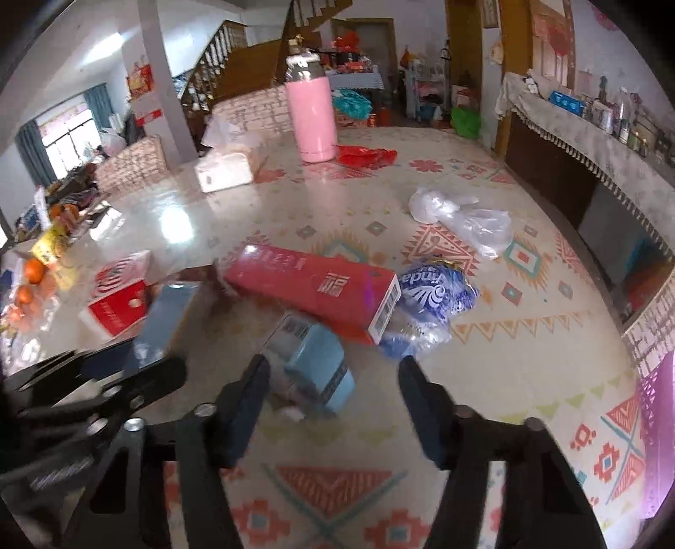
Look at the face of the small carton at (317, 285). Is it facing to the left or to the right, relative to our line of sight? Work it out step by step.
Normal (right, down, forward): x=-0.32, y=-0.61, z=-0.72
Result: to the left
